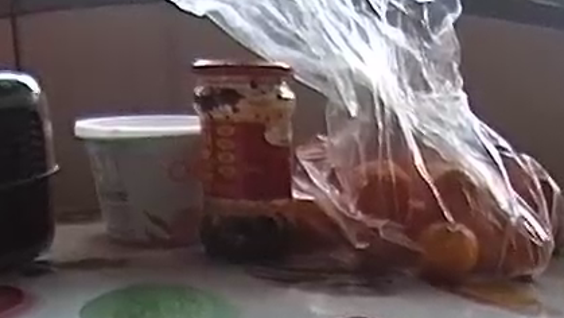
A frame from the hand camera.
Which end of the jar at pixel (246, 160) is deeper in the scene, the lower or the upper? lower
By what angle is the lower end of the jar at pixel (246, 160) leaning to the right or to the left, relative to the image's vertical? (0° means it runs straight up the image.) left by 1 deg
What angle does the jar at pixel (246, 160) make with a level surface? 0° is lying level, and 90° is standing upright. 86 deg
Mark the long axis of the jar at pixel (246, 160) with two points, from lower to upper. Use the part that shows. (243, 260) and (247, 61)
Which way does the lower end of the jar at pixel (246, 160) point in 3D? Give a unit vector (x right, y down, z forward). [-0.07, 0.99, 0.13]
